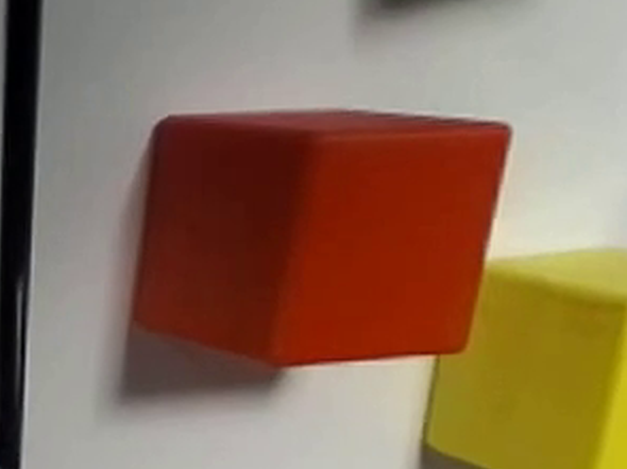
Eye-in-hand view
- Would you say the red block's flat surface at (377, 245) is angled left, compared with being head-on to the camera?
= no
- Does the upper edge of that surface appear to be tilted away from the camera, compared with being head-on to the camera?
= no
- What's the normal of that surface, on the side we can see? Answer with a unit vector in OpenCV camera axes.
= x=0.63, y=0.24, z=-0.74
